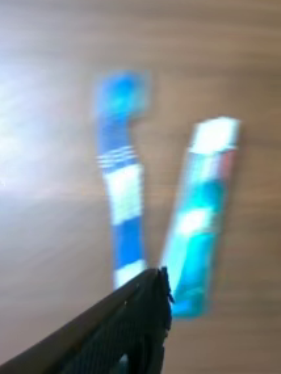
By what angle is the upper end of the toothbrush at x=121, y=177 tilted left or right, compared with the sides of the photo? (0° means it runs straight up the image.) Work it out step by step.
Ends: upper x=111, y=72; lower x=132, y=283
Result: left by 6 degrees
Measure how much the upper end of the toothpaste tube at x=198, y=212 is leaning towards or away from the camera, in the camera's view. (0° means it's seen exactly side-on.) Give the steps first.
Ends: upper x=217, y=115; lower x=179, y=319
Axis, lower to upper (right, down, forward): x=0.17, y=-0.98, z=-0.05
Result: towards the camera by 5 degrees
